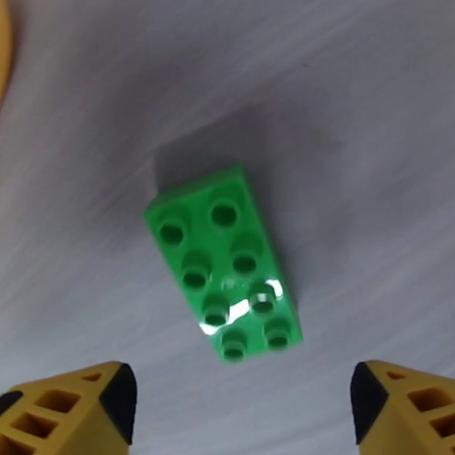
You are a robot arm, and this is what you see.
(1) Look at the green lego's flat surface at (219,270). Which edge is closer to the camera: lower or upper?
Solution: upper
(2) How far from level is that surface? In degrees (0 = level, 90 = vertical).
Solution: 3°
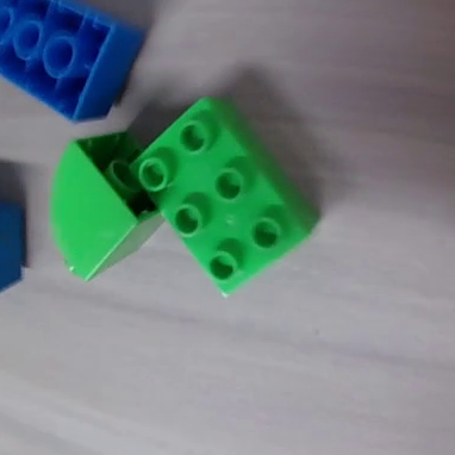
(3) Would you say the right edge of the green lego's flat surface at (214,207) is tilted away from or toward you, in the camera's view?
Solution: toward
